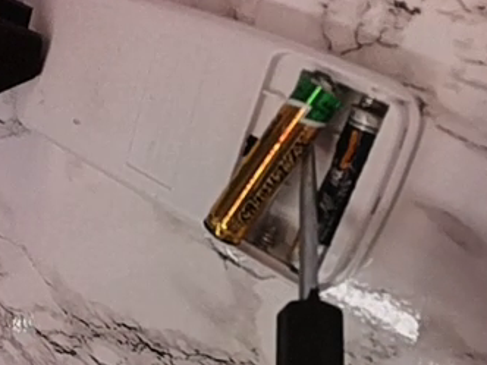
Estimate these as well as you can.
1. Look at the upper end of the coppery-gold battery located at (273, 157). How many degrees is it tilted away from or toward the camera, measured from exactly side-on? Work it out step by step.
Ends: upper (329, 77); lower (219, 239)
Axis, lower to upper (right, down, forward): (0.54, -0.82, -0.19)
Result: 7° toward
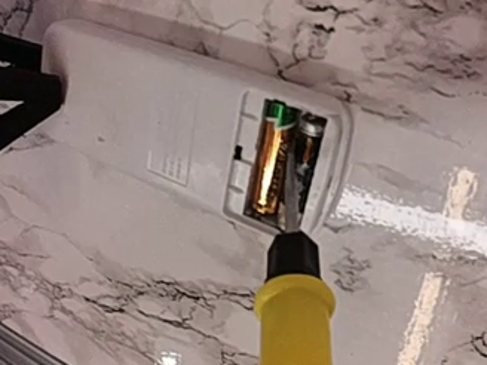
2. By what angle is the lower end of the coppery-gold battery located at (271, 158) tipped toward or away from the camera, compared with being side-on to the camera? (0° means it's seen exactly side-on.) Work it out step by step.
Ends: lower (261, 215); upper (282, 102)
Axis, upper to lower (right, down, forward): (-0.14, 0.87, 0.47)
Result: 25° away
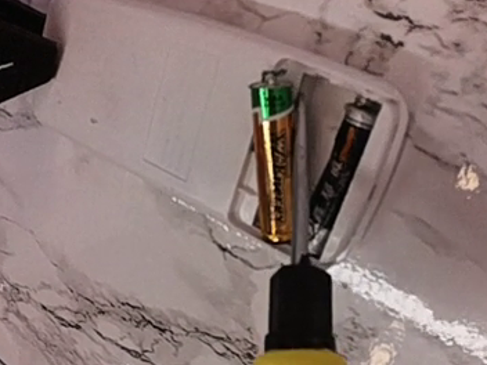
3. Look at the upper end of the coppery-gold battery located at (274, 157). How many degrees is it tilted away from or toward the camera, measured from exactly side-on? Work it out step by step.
Ends: upper (274, 71); lower (275, 244)
Axis, lower to upper (right, down, forward): (-0.02, -0.99, -0.17)
Result: 7° toward
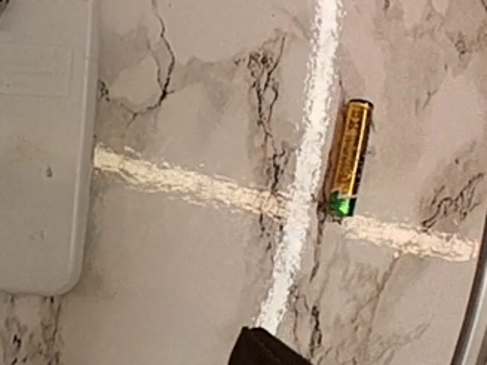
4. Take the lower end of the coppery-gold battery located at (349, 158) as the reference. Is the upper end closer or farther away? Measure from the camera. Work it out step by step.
Ends: upper (358, 99); lower (338, 217)
Axis, lower to upper (right, down, forward): (0.23, -0.96, 0.14)
Result: farther away
